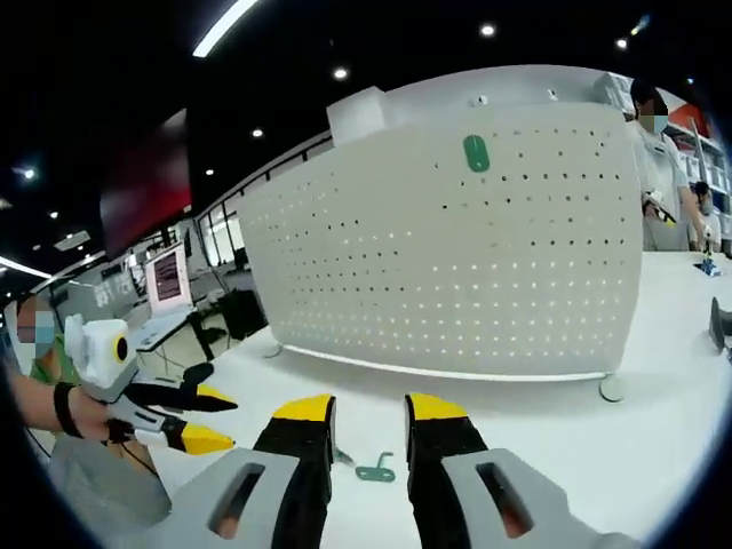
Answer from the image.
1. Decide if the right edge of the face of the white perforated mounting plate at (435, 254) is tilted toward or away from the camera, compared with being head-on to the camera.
Toward
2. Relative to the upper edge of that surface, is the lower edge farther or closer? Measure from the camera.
Farther
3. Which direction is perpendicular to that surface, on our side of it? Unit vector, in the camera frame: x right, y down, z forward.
[-0.50, 0.32, -0.81]
